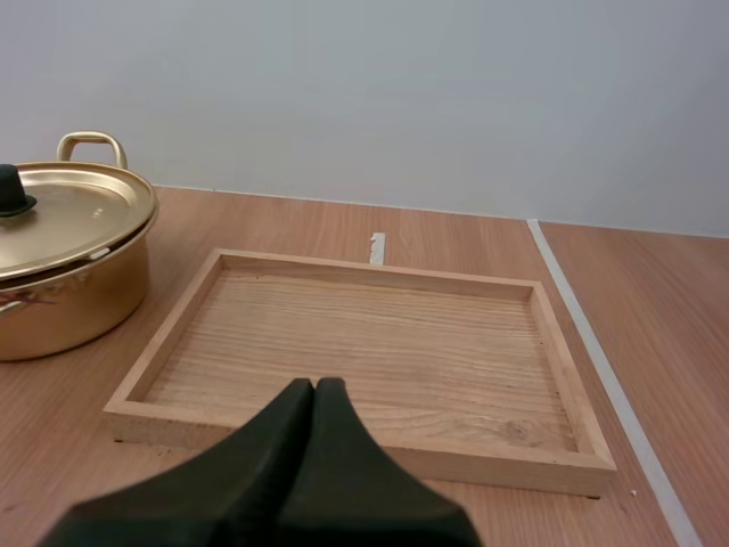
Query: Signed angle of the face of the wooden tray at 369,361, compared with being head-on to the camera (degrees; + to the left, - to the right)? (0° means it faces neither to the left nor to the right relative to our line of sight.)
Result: -6
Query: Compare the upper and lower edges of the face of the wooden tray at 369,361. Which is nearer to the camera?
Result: lower
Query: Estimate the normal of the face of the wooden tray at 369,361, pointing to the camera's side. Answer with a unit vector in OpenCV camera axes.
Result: [0.06, -0.81, -0.58]
